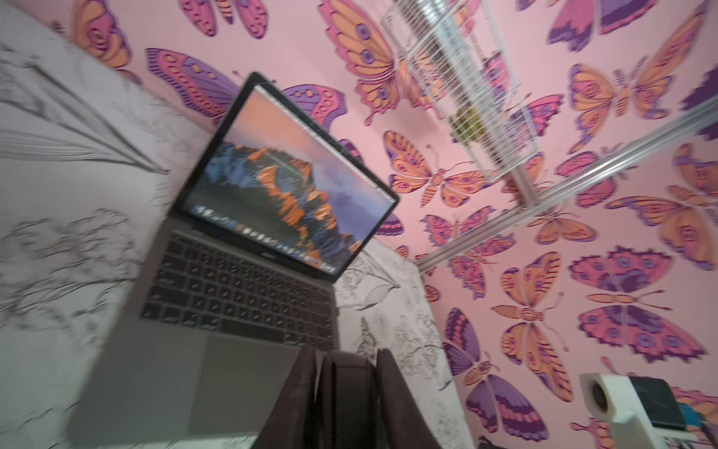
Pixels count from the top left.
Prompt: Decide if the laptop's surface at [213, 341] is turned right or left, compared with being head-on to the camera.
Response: right

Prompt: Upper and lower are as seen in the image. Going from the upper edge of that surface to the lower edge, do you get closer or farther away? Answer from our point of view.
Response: closer

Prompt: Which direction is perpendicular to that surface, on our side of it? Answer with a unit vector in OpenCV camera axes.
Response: x=0.74, y=-0.50, z=-0.45

